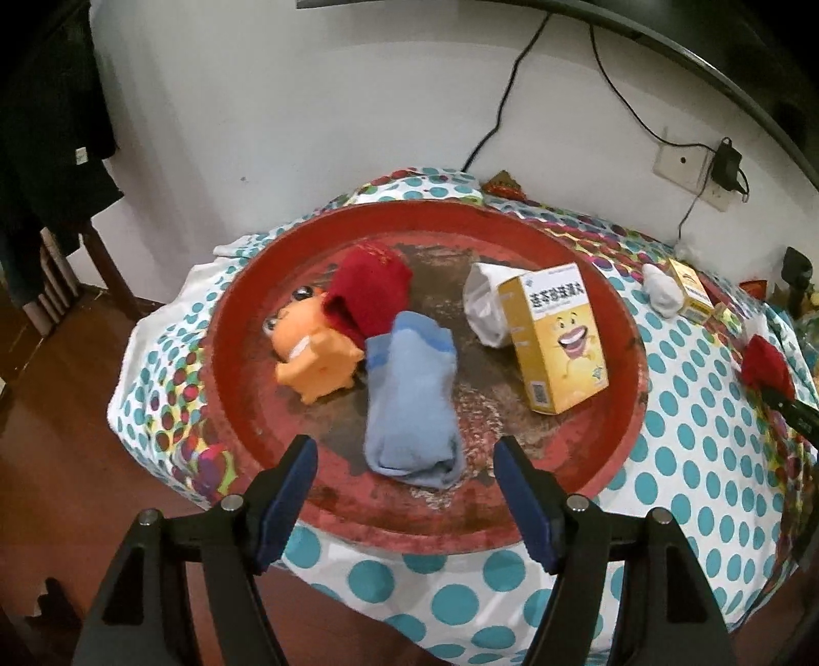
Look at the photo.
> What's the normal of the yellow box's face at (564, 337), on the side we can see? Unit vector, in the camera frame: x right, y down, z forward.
x=0.20, y=-0.10, z=-0.97
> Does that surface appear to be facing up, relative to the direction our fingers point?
yes
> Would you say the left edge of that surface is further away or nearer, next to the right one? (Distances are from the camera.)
nearer
